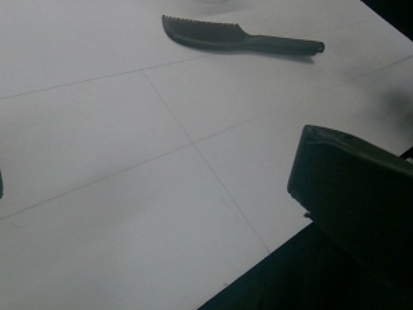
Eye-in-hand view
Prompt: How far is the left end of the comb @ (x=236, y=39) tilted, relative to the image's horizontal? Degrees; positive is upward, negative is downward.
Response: 9

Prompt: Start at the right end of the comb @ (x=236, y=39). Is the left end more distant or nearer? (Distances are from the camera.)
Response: Nearer

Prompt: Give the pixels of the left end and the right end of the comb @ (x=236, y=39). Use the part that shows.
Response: (x=159, y=28) and (x=322, y=53)

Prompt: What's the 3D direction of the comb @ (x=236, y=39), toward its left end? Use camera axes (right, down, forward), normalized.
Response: (-0.88, -0.04, -0.48)

